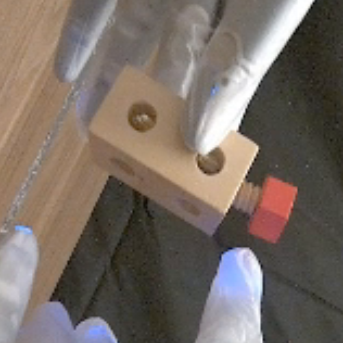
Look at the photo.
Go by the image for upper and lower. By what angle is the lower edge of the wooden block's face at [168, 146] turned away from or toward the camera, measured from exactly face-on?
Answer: toward the camera by 24 degrees
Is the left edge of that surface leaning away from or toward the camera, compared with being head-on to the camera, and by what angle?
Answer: toward the camera by 7 degrees
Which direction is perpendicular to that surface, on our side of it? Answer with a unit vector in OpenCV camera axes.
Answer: (0.12, -0.37, -0.92)
